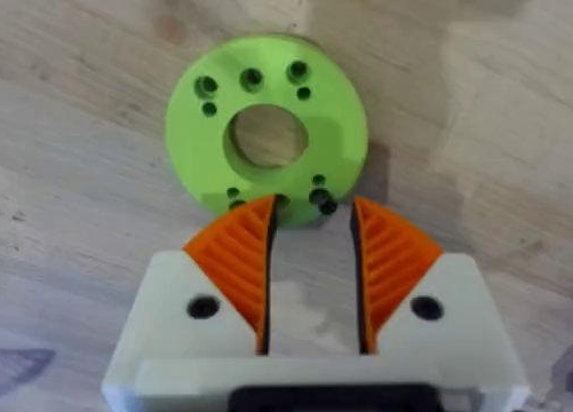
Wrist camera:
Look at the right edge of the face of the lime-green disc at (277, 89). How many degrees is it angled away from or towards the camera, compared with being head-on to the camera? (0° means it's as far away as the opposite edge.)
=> 2° towards
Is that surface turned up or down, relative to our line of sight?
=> down
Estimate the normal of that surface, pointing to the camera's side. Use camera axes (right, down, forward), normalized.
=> [-0.02, 0.47, -0.88]
